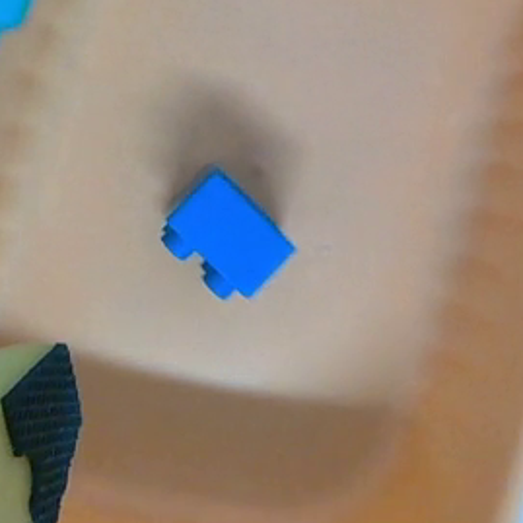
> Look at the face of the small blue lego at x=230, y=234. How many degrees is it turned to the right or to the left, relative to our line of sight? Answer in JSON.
{"direction": "right", "degrees": 4}
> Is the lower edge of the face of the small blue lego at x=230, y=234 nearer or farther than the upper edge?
Farther.
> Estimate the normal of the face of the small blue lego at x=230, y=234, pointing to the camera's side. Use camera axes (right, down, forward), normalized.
[0.10, 0.21, -0.97]
